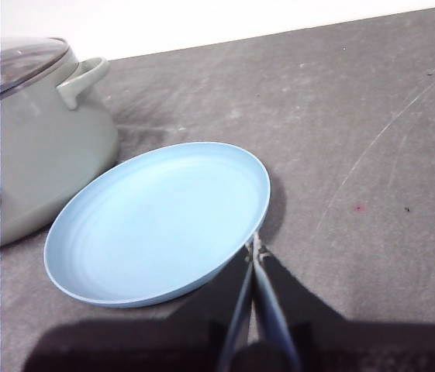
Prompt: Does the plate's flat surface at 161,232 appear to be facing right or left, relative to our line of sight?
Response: left

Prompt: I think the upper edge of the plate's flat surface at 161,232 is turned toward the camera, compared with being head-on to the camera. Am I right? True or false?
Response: false

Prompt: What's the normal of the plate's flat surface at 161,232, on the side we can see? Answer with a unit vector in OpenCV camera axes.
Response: x=-0.25, y=-0.76, z=-0.60

